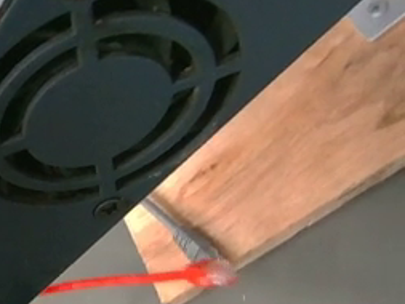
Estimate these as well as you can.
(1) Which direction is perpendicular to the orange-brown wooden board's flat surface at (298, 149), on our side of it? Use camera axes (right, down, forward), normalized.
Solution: [-0.58, -0.22, -0.79]
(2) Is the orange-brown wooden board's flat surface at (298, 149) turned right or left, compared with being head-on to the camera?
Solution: Left.
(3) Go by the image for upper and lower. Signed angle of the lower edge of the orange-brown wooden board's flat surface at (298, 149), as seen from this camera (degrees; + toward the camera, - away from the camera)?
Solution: 14
